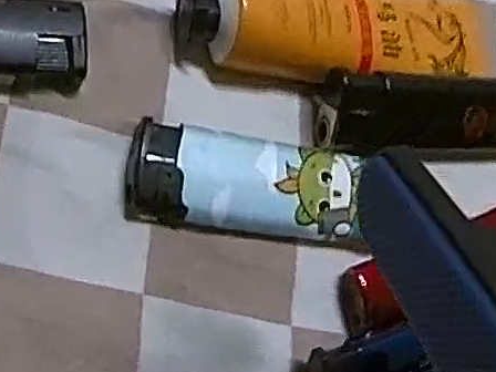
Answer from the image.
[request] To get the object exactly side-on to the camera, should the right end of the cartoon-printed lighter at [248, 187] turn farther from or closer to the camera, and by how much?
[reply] Turn it closer to the camera by 23°
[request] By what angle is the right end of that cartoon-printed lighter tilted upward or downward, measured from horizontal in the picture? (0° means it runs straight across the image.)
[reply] Down by 8°
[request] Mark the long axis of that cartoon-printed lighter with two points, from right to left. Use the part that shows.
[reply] [370, 202] and [125, 166]
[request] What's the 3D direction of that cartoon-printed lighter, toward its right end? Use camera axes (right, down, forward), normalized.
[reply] x=0.91, y=0.15, z=0.38
